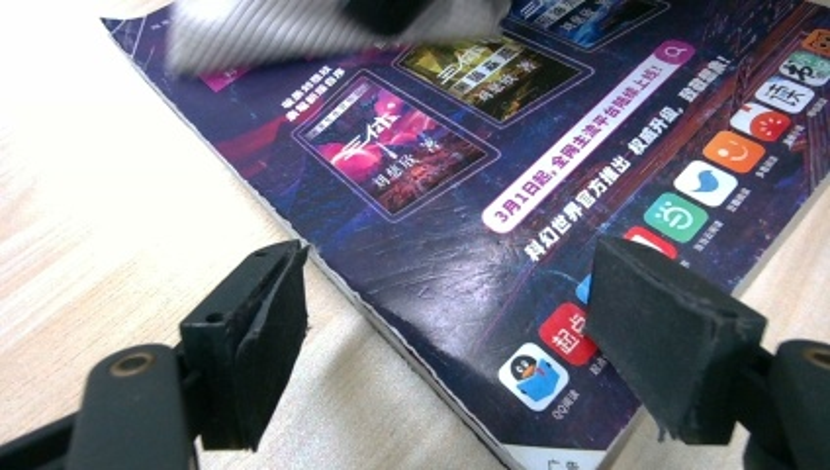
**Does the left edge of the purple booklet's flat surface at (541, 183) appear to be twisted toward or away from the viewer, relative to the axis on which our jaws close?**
away from the viewer

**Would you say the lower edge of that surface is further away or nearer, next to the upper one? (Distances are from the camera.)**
nearer

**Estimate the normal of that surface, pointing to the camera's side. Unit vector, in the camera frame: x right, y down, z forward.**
x=-0.15, y=-0.52, z=-0.84

